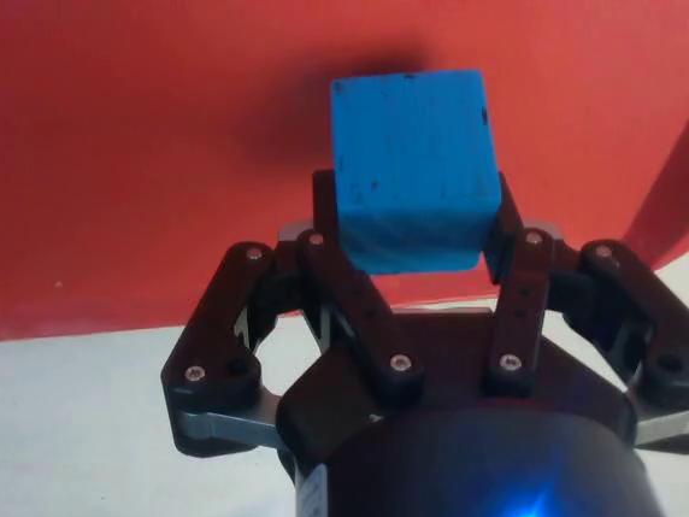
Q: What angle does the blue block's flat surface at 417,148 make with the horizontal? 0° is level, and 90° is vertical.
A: 87 deg
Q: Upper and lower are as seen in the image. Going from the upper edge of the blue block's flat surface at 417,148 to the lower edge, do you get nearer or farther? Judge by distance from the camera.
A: nearer
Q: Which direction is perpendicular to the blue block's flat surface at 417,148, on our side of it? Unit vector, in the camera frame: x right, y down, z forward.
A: [-0.09, -0.56, -0.82]
